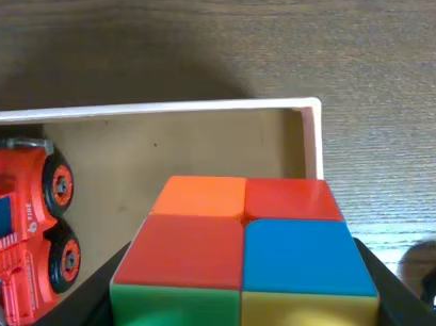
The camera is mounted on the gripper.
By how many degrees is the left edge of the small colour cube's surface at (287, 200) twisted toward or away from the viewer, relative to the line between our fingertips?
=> 2 deg toward the viewer
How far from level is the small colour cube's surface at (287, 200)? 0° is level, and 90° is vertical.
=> 70 deg
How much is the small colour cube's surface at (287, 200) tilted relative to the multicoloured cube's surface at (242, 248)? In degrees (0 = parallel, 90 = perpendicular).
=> 0 deg
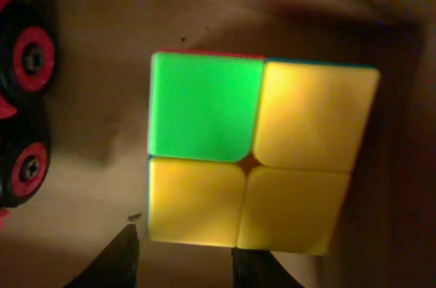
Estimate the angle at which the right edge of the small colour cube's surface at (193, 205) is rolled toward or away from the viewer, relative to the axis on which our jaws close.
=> 4 deg toward the viewer
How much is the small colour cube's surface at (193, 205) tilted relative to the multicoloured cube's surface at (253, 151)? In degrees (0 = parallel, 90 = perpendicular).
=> 2 deg
